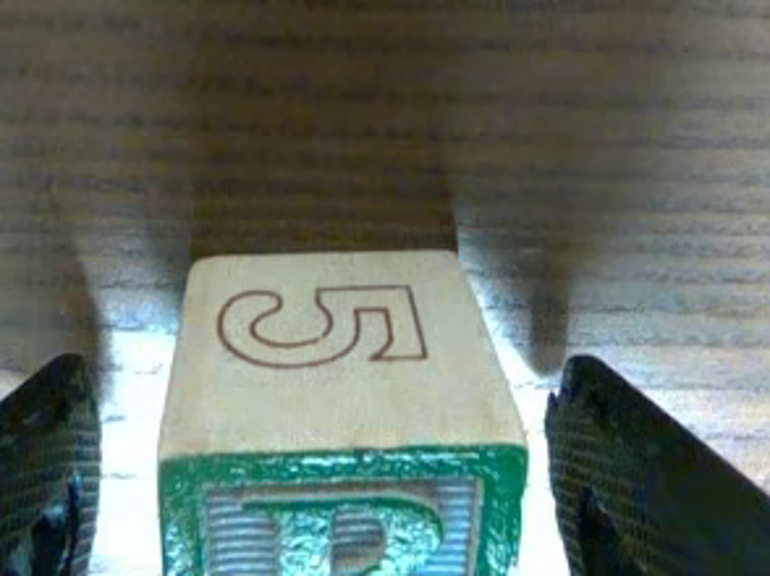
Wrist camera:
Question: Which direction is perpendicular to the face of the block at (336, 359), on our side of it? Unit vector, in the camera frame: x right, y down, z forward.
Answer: x=0.02, y=-0.83, z=-0.56

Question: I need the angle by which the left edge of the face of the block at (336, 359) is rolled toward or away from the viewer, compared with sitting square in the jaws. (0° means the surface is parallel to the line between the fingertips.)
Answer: Away by 1°.

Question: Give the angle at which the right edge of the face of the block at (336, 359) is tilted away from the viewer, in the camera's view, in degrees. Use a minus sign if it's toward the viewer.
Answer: 0

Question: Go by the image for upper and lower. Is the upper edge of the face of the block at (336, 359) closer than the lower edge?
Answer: No.

